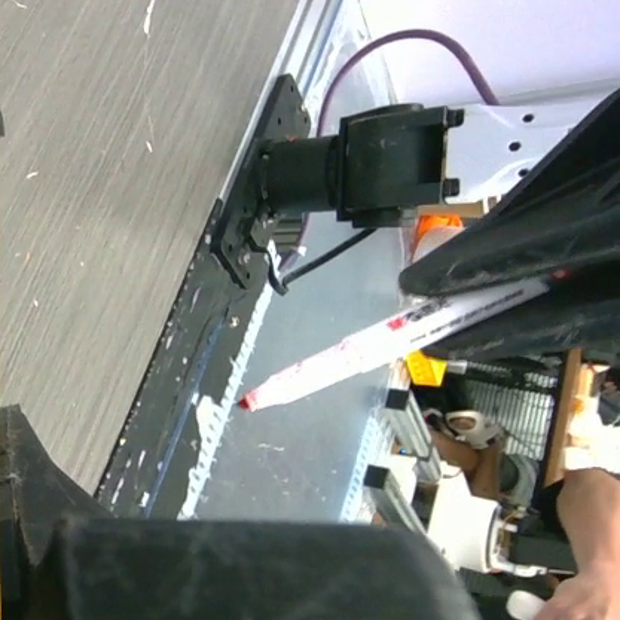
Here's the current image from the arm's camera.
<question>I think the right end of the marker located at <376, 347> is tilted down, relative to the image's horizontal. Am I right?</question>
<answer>No.</answer>
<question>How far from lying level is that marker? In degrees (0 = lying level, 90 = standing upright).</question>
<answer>43°.</answer>
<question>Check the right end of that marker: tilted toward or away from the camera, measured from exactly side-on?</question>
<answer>Away.</answer>
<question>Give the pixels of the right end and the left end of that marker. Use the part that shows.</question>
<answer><544, 276> and <239, 405></answer>
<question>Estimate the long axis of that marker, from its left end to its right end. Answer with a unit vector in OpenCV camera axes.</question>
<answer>(0.87, -0.41, 0.28)</answer>
